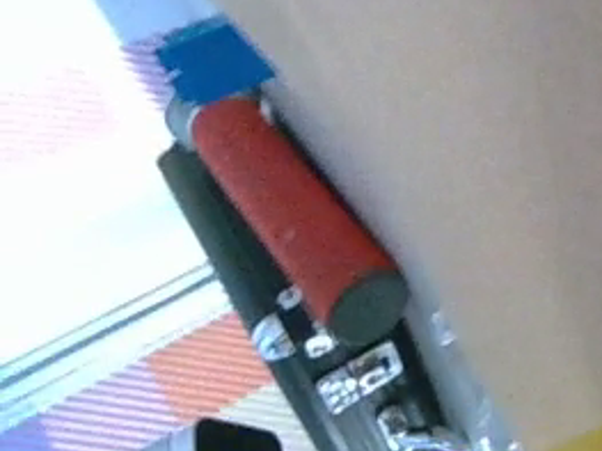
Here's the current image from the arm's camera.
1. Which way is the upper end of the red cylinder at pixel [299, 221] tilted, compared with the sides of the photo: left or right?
Left
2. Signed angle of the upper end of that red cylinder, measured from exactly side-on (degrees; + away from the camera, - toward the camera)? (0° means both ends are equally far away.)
50
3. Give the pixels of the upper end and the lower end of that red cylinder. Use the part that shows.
[205, 107] and [390, 330]
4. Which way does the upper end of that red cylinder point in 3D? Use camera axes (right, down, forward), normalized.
(-0.40, -0.52, 0.75)
